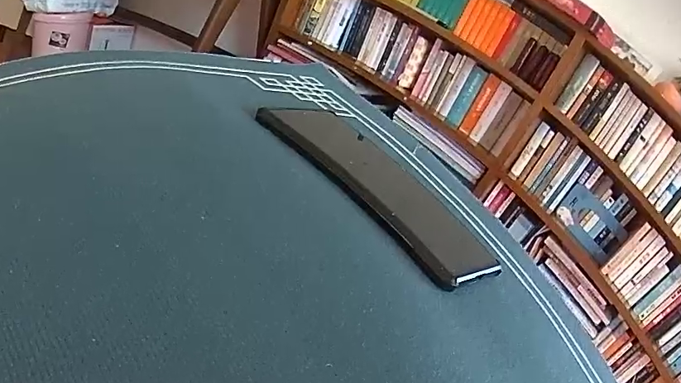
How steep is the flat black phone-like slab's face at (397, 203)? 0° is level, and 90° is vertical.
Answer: 1°
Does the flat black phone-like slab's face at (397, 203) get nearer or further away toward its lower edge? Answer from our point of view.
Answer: nearer
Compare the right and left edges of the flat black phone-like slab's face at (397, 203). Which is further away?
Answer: the right edge
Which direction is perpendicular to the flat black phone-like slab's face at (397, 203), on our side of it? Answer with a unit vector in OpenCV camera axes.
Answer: (0.43, -0.79, -0.44)
